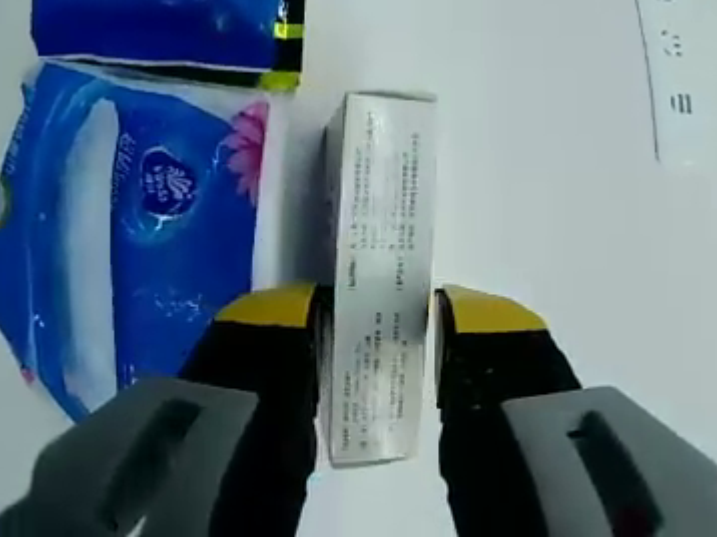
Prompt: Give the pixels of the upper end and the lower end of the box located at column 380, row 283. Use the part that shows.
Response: column 390, row 93 and column 370, row 468

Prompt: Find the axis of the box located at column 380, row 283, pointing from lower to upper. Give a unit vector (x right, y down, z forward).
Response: x=0.06, y=-0.99, z=-0.08

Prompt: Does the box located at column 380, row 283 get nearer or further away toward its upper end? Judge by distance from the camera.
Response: nearer

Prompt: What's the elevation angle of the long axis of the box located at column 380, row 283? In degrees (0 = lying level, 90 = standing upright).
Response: 5 degrees

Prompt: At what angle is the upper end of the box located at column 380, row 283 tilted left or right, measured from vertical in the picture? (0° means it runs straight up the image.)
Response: 3 degrees right

